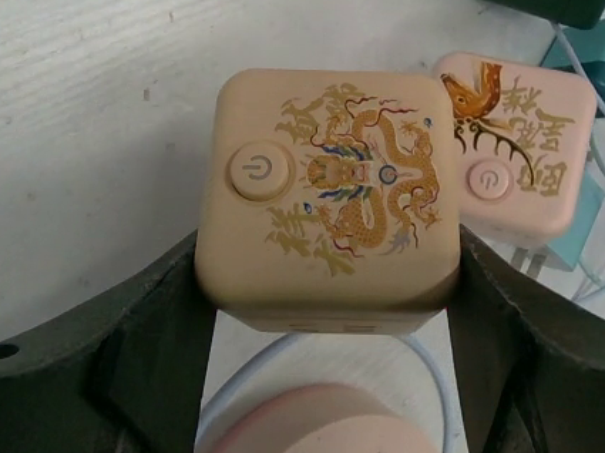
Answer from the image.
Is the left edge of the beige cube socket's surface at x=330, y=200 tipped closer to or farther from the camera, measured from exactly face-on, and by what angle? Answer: Farther from the camera by 1 degree.
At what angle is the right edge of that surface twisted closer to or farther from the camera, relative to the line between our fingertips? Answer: Farther from the camera by 2 degrees.
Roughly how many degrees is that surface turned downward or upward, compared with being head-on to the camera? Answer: Upward by 11 degrees.
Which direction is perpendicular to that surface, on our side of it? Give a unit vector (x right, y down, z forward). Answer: [-0.06, -0.15, -0.99]
